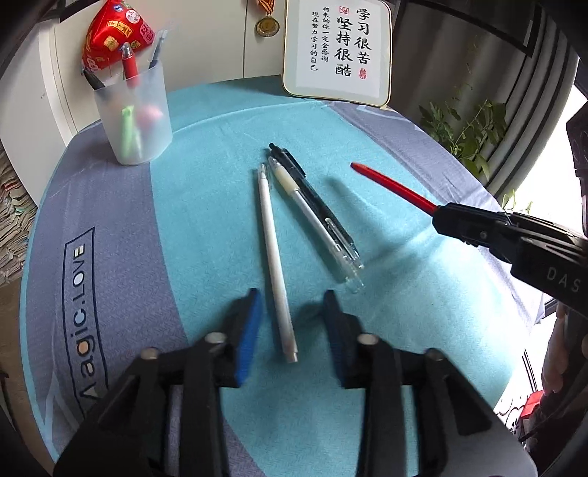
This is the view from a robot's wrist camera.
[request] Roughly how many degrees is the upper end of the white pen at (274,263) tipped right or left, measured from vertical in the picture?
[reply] 9° left
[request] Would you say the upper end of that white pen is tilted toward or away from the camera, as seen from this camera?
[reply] away from the camera
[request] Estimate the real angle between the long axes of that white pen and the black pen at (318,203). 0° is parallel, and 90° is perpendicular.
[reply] 15°
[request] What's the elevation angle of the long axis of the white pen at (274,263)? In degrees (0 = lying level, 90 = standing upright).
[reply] 1°
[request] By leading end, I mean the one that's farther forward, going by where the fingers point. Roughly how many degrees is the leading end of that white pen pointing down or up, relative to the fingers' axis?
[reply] 43° up
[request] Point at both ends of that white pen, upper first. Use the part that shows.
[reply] (260,164) and (292,362)
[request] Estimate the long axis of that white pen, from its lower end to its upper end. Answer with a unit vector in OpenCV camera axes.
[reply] (-0.18, -0.83, 0.52)
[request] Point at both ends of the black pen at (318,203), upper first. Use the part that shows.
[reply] (272,142) and (361,267)
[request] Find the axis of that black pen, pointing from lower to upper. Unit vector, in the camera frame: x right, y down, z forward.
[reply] (-0.43, -0.76, 0.48)
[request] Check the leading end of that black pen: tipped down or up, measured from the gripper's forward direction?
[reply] up
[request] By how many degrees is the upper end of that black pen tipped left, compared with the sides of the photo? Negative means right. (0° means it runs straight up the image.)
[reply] 36
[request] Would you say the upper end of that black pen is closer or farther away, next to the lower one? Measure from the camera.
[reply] farther away
